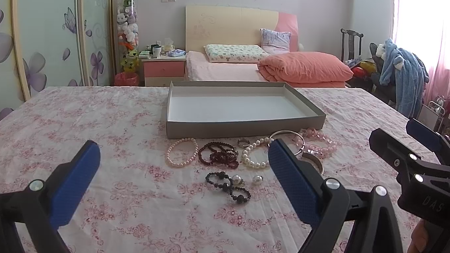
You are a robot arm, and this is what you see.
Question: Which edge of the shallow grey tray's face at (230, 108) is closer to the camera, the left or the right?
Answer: left

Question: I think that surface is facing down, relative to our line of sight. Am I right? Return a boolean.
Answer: false

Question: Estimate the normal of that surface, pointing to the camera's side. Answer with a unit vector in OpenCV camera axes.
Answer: (0.10, -0.83, -0.55)

